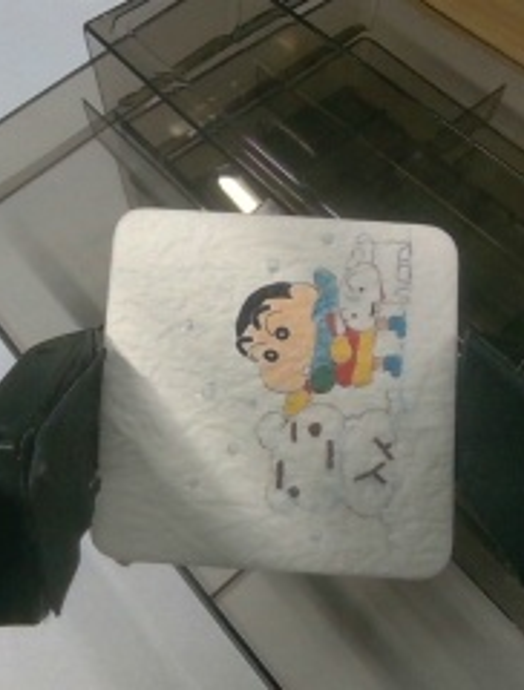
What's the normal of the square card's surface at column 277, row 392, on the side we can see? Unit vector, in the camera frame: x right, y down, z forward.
(0.04, -0.13, -0.99)
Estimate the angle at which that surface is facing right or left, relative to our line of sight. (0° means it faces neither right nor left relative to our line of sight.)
4° right
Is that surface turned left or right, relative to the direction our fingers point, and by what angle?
2° left
